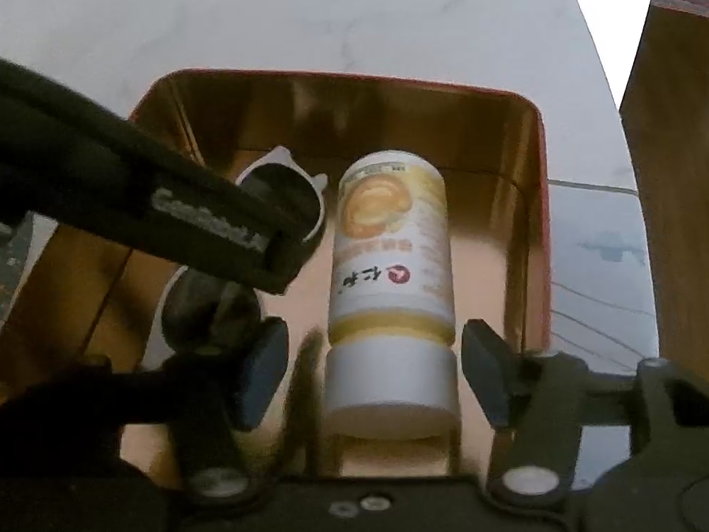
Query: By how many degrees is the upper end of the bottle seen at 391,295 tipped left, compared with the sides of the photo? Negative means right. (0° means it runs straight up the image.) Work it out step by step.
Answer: Ends: upper 395,151; lower 385,439
Result: -2
